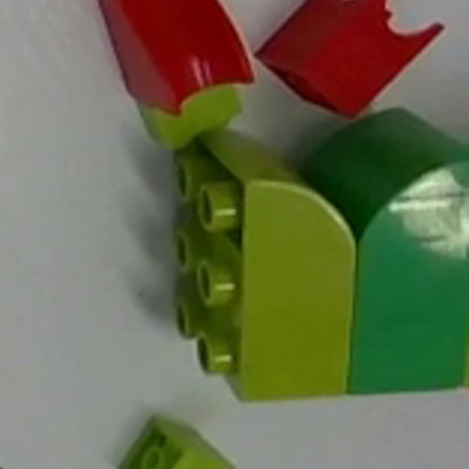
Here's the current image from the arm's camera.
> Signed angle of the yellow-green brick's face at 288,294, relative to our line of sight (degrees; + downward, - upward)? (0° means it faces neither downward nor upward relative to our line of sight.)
25
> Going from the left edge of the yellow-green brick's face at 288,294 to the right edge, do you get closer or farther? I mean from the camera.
Farther.
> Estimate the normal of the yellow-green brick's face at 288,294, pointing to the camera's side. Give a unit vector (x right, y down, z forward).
[0.25, 0.37, -0.90]
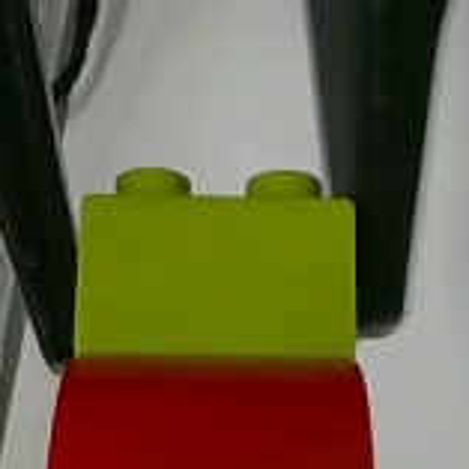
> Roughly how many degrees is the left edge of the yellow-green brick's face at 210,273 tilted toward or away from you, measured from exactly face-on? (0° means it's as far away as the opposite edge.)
Away by 1°.
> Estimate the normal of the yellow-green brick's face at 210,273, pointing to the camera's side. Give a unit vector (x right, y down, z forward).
[-0.01, -0.32, -0.95]
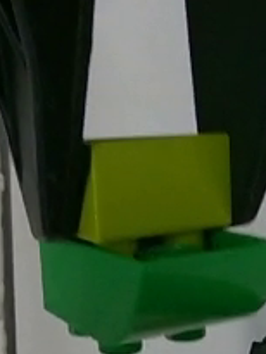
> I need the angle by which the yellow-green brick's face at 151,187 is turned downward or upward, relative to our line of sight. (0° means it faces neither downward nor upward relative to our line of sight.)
Down by 3°.
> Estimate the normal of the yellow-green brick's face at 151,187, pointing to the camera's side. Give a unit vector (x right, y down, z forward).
[0.48, 0.03, -0.88]
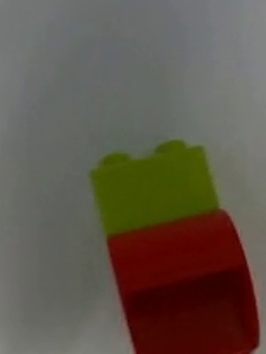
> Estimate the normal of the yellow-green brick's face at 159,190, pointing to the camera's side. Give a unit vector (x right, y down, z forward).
[-0.02, -0.53, -0.85]
